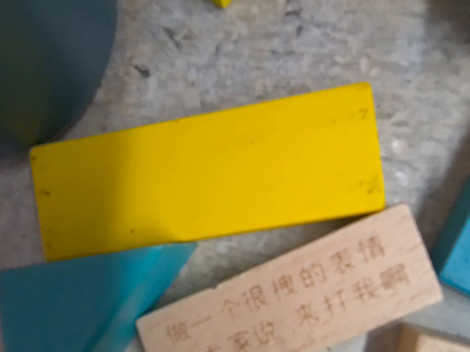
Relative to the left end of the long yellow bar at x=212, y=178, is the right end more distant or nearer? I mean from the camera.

nearer

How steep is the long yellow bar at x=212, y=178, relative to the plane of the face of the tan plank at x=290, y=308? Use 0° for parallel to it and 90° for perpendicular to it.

0°

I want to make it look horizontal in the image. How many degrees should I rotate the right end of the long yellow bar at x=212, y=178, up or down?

turn it down by 12°

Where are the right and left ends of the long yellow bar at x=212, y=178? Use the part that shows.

x=379, y=144 and x=34, y=216

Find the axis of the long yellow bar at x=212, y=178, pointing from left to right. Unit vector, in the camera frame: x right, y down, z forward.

(0.97, -0.19, -0.12)

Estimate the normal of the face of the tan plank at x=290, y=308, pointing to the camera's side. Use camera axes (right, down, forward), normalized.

(-0.16, -0.16, -0.97)

